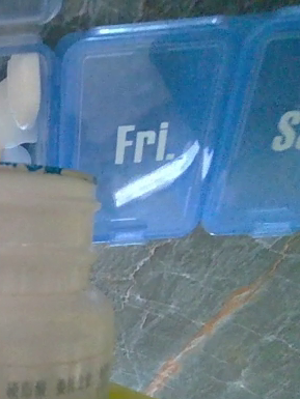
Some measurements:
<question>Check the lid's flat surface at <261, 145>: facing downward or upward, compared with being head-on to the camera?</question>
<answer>downward</answer>
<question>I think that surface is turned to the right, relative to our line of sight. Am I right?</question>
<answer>yes</answer>
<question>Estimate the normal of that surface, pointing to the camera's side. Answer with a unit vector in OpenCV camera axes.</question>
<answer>(0.30, 0.41, -0.86)</answer>
